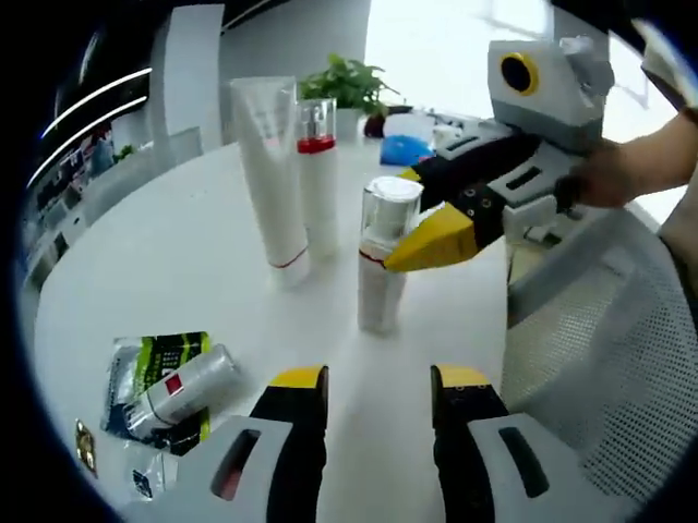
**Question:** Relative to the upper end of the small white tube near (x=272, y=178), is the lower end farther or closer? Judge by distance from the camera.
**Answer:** Farther.

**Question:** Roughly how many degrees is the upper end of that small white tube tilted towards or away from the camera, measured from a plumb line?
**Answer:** 3° away.

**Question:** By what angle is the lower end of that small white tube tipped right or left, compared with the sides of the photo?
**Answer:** 10° right.

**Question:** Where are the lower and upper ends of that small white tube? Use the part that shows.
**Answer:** (x=297, y=284) and (x=261, y=73)

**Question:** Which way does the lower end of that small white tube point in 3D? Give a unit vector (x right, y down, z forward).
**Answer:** (0.06, 0.78, 0.63)

